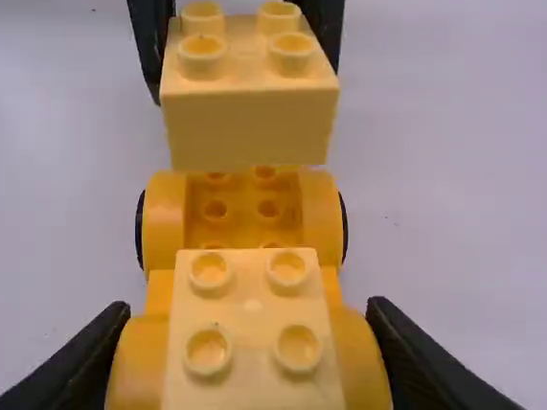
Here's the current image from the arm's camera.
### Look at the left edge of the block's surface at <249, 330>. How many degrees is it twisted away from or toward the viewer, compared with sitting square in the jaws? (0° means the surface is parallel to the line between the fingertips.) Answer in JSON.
{"direction": "toward", "degrees": 1}

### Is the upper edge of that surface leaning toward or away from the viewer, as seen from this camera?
Away.

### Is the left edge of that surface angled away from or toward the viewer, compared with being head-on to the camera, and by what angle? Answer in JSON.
{"direction": "none", "degrees": 0}

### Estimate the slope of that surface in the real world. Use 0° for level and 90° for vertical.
4 degrees.

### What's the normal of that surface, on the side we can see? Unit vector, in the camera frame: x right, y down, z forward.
(0.05, -0.69, -0.73)

